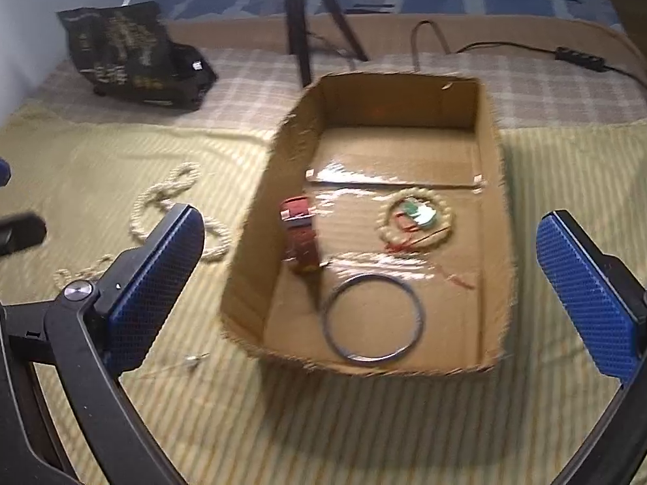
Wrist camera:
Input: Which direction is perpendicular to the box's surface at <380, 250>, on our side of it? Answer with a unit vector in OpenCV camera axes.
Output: [-0.18, -0.50, -0.85]
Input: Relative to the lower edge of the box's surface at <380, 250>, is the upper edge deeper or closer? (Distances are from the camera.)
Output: Deeper
